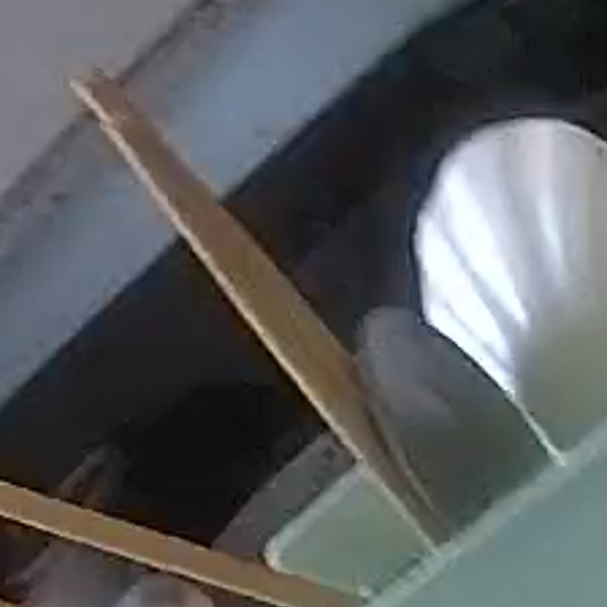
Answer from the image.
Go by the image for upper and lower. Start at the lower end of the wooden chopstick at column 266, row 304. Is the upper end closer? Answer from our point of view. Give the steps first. Ends: upper column 90, row 70; lower column 445, row 537
Axis, lower to upper (right, down, forward): x=-0.53, y=-0.71, z=-0.45
Result: yes
